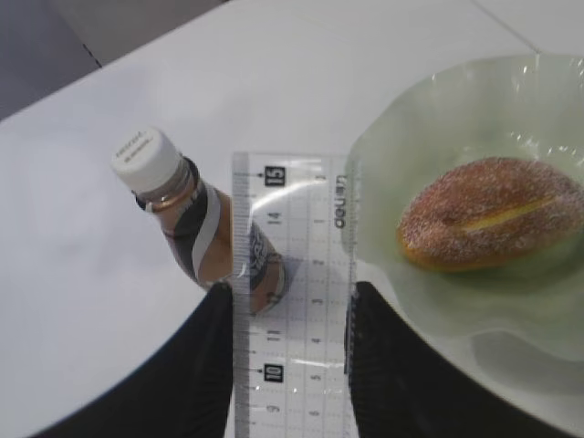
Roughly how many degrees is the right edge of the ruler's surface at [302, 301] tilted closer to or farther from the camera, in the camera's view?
6 degrees closer to the camera

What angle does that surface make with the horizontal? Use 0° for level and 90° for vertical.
46 degrees

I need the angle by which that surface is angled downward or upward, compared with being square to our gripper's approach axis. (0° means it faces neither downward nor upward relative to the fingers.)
13 degrees upward

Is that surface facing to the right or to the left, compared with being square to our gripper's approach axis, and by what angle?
8 degrees to the left

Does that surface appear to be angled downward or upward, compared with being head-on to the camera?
Downward

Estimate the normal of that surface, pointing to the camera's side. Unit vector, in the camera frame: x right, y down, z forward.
x=-0.11, y=0.23, z=-0.97

